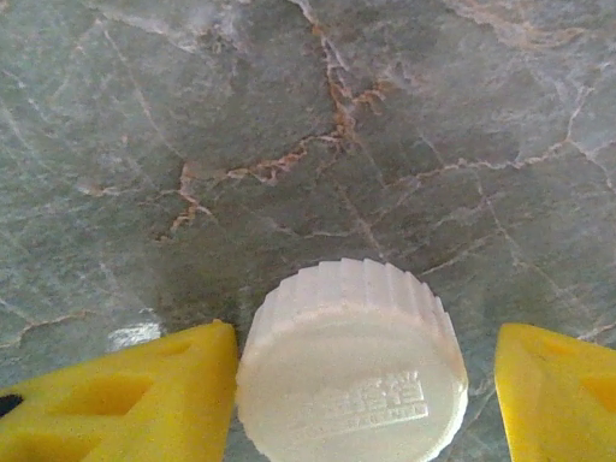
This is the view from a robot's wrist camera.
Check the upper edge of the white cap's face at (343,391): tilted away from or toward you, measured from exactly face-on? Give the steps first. Normal (right, down, forward): [-0.09, 0.42, -0.90]
Result: Toward
